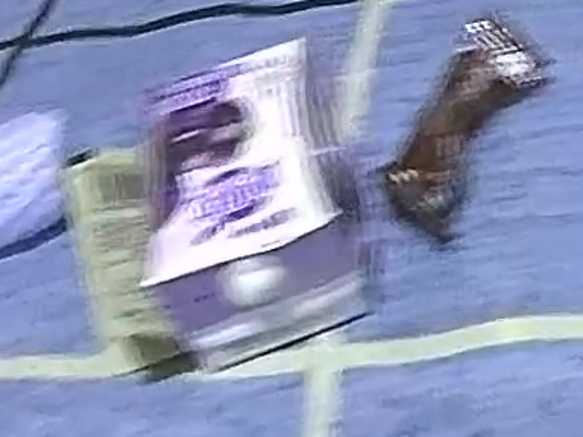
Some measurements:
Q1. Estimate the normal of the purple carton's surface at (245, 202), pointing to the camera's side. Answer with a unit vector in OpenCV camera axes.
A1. x=-0.27, y=-0.67, z=-0.70

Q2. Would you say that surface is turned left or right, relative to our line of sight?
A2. Left.

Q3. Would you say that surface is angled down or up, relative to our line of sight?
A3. Up.

